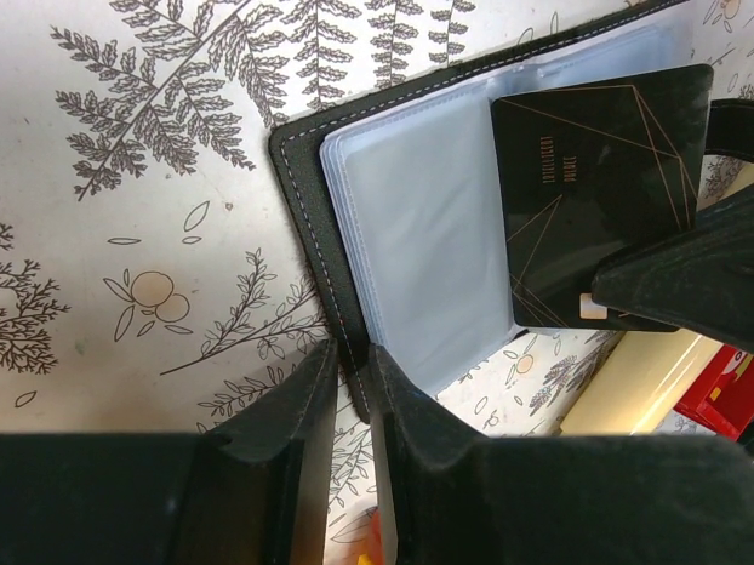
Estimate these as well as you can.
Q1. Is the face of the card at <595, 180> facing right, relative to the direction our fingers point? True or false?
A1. false

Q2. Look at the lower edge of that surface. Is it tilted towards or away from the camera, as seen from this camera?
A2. away

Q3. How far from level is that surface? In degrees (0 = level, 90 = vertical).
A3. 53°

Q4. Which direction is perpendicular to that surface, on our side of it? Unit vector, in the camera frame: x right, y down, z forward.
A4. x=-0.39, y=0.55, z=-0.74

